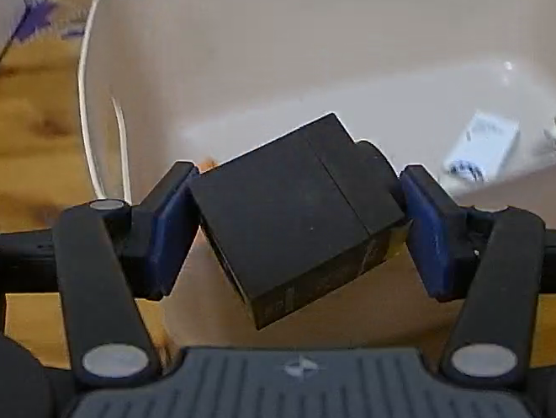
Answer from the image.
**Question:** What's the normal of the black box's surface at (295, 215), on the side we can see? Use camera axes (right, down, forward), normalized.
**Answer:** x=0.00, y=-0.45, z=-0.89

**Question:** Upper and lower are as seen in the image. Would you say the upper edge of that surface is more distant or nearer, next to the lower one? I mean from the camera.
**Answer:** more distant

